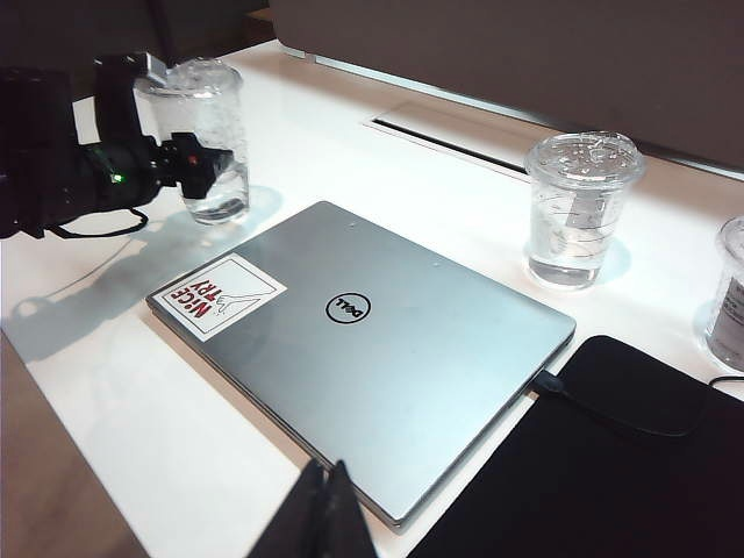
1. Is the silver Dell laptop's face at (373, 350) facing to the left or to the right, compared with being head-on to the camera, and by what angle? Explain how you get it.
Normal (right, down, forward): [-0.07, -0.77, -0.64]
Result: 5° to the left
